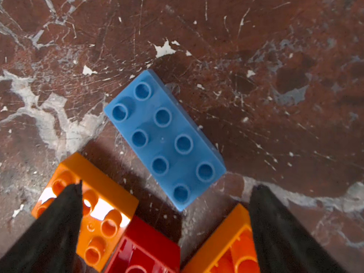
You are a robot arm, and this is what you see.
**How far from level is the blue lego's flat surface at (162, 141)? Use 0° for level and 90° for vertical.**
3 deg.

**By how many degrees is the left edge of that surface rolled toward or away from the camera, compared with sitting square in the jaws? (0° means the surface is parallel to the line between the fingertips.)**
Away from the camera by 5 deg.

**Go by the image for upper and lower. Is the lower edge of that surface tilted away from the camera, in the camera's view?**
Yep.

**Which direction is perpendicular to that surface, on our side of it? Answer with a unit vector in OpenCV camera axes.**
[-0.01, 0.21, -0.98]

